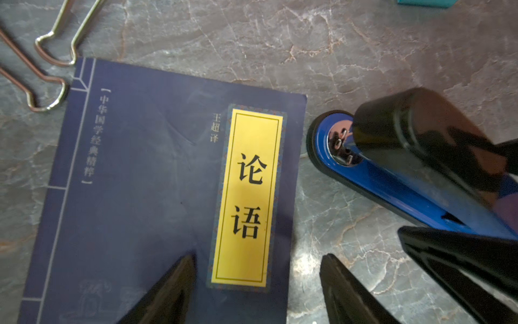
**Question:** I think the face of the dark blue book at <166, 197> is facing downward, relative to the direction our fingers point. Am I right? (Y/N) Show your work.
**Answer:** Normal (right, down, forward): (0.14, -0.09, -0.99)
Fingers: (-0.01, -0.46, 0.89)
Result: N

